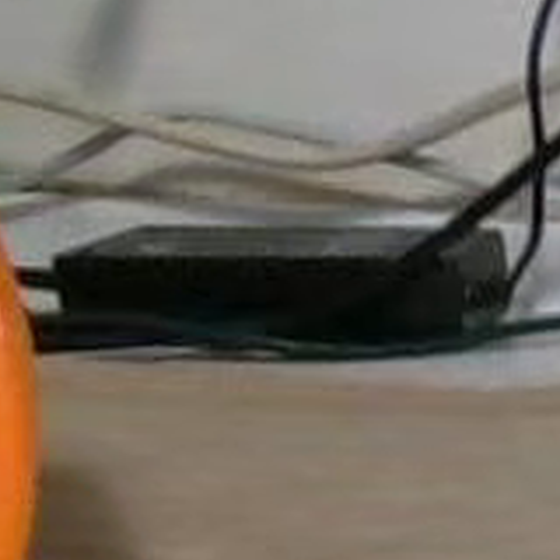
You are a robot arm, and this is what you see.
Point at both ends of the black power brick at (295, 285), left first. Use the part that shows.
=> (54, 262) and (505, 305)
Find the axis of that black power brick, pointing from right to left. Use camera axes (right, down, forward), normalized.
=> (-0.87, -0.08, 0.48)
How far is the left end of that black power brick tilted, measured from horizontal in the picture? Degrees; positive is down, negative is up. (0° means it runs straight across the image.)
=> -5
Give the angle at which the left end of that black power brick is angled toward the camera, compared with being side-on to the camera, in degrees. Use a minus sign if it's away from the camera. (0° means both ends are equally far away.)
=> -29
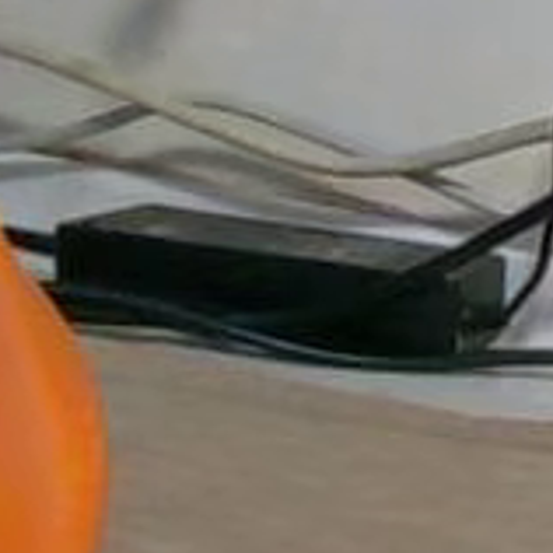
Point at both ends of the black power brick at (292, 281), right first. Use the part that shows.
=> (497, 328) and (57, 228)
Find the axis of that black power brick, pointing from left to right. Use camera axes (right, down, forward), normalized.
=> (0.87, 0.21, -0.44)
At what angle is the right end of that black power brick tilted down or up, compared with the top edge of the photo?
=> 13 degrees down.
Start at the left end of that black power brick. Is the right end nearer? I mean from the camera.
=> Yep.
